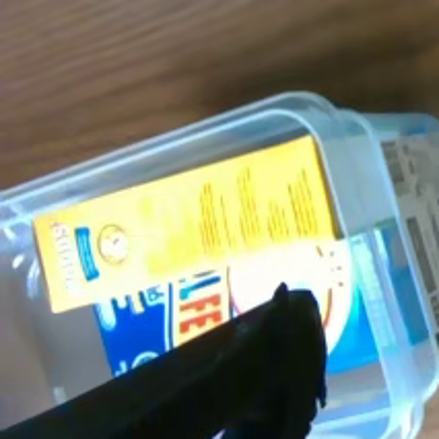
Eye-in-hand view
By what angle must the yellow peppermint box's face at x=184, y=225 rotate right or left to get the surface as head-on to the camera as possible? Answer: turn it right by 49°
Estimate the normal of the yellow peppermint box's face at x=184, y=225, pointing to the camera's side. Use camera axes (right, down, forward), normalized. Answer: x=-0.72, y=0.14, z=-0.68
